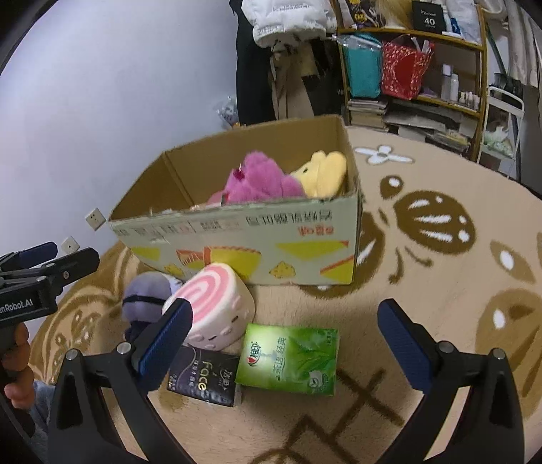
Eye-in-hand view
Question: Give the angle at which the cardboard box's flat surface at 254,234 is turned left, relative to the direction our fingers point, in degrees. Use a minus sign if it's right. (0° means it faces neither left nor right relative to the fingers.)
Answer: 7

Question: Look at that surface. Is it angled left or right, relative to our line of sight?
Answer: Left.

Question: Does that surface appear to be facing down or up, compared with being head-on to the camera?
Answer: Down.

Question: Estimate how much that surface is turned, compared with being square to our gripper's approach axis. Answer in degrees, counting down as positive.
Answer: 37

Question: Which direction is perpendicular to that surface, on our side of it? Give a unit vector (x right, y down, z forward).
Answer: [-0.14, 0.77, -0.62]

